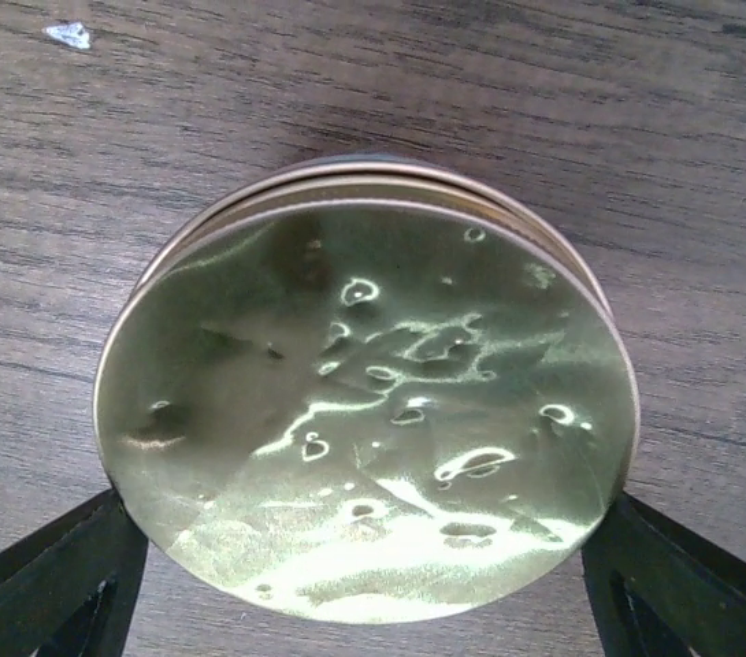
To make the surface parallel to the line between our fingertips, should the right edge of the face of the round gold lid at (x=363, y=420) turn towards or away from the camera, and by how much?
0 degrees

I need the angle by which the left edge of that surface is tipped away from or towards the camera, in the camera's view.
0 degrees

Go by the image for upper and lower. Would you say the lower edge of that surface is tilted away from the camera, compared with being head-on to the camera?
yes

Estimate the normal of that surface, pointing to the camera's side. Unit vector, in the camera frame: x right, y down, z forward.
x=0.01, y=0.38, z=-0.93

